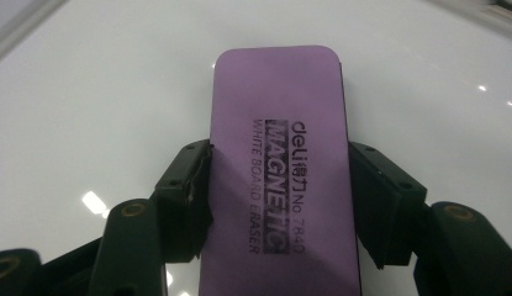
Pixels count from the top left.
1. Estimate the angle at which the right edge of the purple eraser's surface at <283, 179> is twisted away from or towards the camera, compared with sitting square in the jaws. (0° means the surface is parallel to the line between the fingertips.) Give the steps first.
Normal (right, down, forward): [-0.08, -0.25, -0.96]
Line between the fingertips: [1.00, 0.01, 0.03]
Result: 6° towards the camera
